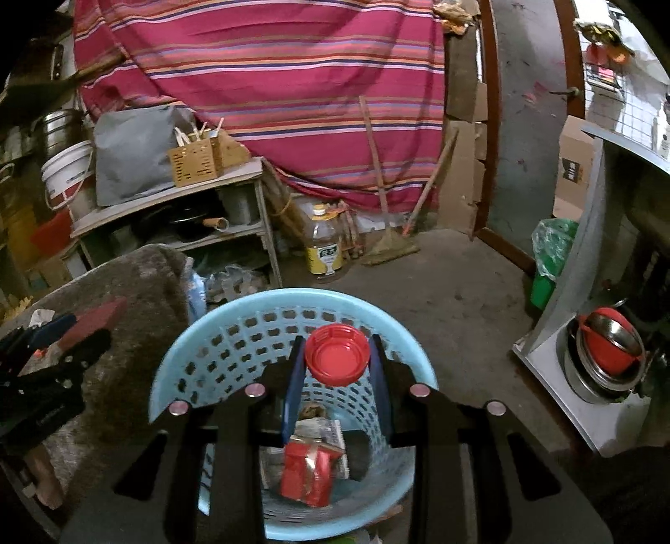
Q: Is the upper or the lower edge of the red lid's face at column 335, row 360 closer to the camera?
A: the lower edge
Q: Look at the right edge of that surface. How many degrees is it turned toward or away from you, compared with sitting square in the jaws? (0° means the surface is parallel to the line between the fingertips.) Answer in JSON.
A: {"direction": "toward", "degrees": 7}
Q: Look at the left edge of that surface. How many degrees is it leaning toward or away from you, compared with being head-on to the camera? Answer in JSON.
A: {"direction": "away", "degrees": 8}
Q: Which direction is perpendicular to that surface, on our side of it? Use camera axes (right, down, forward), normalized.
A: x=-0.13, y=-0.57, z=-0.81
